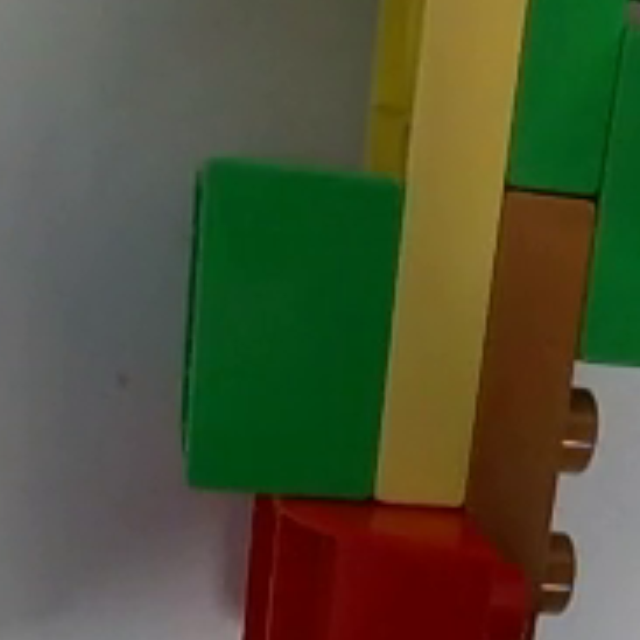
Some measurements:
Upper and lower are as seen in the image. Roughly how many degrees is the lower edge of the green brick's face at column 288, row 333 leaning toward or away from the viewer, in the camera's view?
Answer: away by 5°
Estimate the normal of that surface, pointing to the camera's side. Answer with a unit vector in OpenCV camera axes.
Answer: (0.01, 0.08, -1.00)
